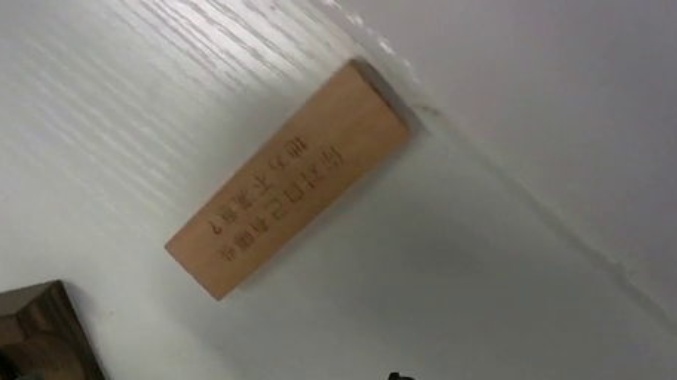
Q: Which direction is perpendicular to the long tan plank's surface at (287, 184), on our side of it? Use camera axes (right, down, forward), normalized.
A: [-0.07, 0.24, -0.97]
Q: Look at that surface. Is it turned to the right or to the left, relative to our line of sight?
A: To the left
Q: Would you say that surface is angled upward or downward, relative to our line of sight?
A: Downward
